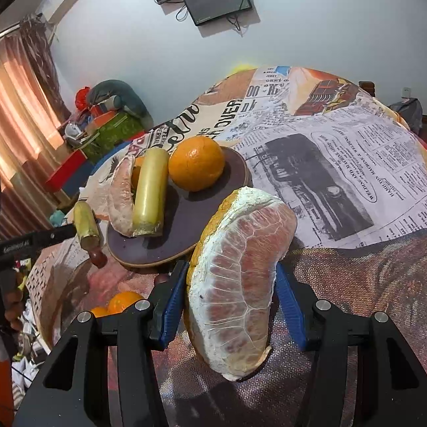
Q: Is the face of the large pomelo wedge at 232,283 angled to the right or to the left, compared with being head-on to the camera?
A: right
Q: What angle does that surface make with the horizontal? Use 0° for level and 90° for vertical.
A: 45°
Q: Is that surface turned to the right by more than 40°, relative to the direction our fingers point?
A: no
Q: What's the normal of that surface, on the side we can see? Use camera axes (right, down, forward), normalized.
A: x=0.33, y=-0.30, z=-0.89
